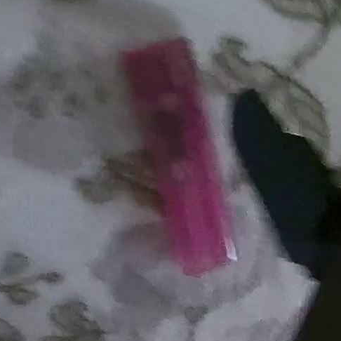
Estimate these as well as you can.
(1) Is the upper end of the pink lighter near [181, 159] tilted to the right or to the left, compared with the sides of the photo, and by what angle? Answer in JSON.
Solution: {"direction": "left", "degrees": 13}
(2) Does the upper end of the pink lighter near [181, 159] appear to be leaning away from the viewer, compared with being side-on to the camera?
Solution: Nope
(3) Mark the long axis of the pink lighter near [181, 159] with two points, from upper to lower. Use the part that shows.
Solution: [152, 44] and [207, 272]
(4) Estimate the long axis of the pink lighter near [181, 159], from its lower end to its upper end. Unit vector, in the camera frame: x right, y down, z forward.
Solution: [-0.23, -0.90, -0.37]
